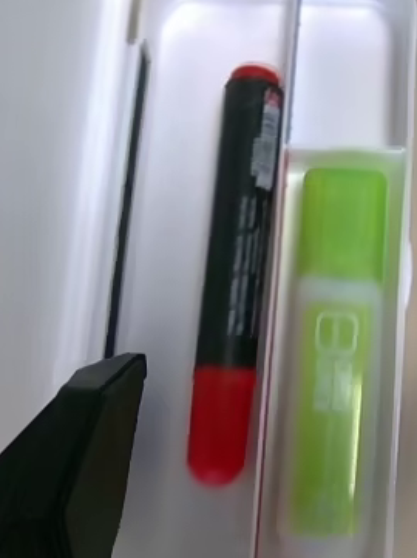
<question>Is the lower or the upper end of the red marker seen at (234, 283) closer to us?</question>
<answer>Lower</answer>
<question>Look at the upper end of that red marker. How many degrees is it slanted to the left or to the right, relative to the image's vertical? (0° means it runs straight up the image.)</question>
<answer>7° right</answer>
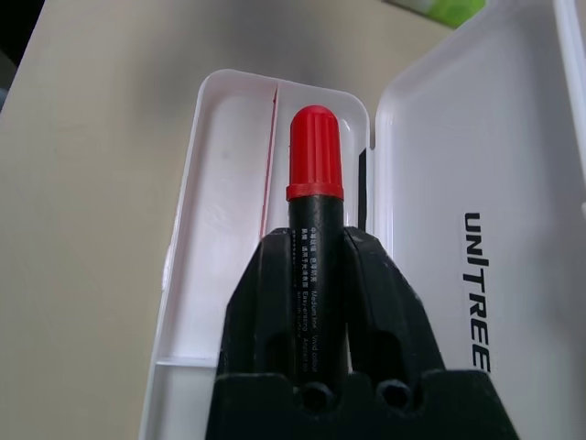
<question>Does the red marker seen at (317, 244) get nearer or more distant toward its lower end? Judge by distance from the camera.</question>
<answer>Nearer</answer>
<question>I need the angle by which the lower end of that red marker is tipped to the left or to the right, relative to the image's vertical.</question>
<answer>1° right</answer>
